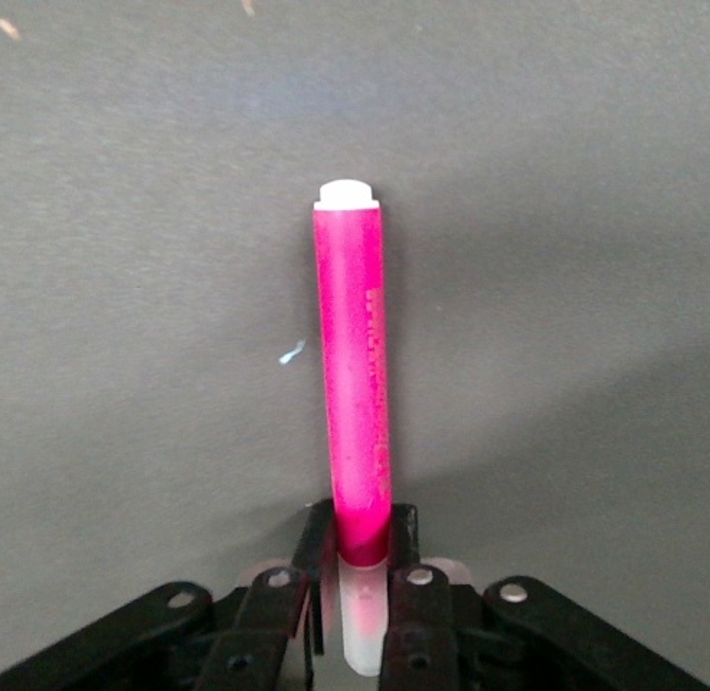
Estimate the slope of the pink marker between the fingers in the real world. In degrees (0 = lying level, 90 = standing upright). 2°
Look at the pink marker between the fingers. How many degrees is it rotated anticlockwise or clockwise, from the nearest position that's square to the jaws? 0°
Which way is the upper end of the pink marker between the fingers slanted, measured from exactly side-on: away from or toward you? Toward
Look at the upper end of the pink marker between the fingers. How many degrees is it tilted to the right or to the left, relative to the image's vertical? Left by 3°
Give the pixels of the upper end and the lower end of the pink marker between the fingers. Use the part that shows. 346,180 and 369,674
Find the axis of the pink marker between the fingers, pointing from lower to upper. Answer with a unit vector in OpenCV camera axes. [-0.04, -0.97, -0.25]
